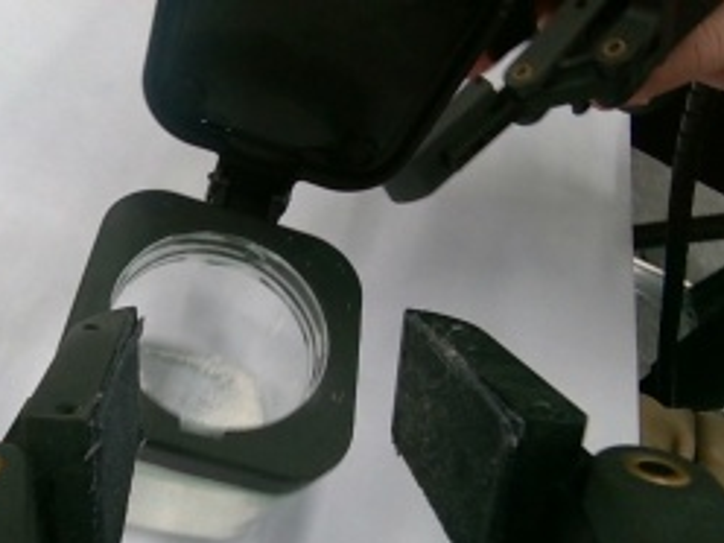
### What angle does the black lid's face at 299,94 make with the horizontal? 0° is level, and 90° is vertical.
86°

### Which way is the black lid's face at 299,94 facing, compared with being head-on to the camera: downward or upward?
downward

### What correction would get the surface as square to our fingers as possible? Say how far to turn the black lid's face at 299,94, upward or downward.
turn it upward by 39°

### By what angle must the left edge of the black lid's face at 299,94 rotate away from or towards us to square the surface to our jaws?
turn it towards us by 12°

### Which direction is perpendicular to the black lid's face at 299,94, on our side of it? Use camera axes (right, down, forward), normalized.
[-0.06, 0.75, -0.66]

